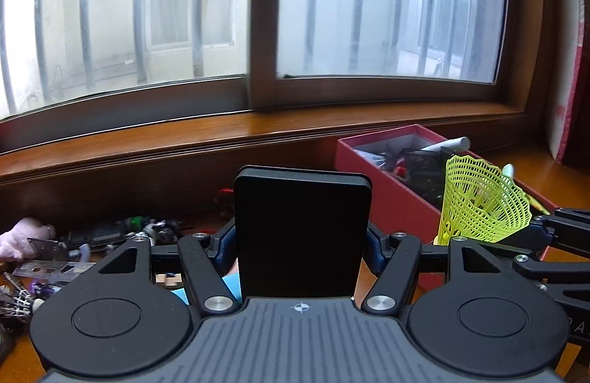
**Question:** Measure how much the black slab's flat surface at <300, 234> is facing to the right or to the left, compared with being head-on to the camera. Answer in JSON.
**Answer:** {"direction": "left", "degrees": 2}

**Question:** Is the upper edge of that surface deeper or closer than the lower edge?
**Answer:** Closer

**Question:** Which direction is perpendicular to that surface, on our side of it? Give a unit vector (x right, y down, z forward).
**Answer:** [-0.05, 0.26, -0.96]

